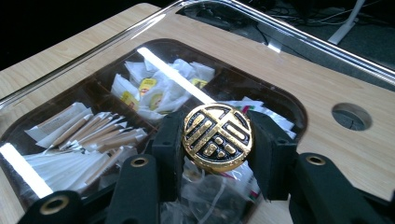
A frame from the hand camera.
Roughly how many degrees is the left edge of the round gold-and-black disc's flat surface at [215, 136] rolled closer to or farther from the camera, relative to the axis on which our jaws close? 6 degrees farther
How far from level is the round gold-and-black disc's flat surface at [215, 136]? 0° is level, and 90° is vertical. 5 degrees
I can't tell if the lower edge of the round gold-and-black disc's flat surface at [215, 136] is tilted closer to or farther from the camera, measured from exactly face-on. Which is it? closer
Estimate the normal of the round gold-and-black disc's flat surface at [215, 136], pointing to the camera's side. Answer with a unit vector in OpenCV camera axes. (-0.09, -0.56, -0.82)
